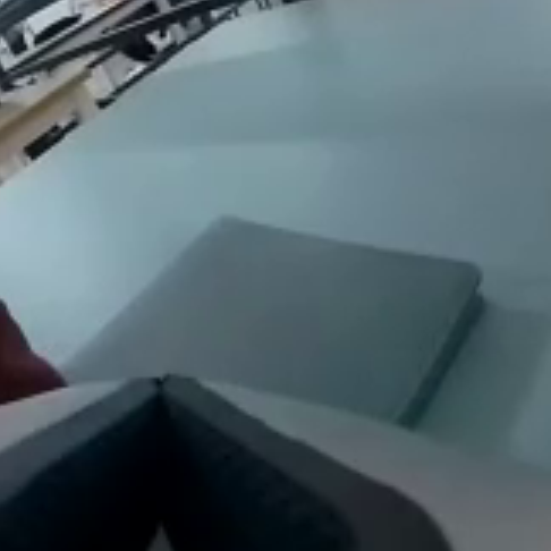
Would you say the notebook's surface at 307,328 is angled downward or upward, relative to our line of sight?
Up
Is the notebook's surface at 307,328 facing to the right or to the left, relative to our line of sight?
Left
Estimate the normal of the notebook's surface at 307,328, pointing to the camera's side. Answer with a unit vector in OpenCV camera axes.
[-0.34, -0.70, -0.62]
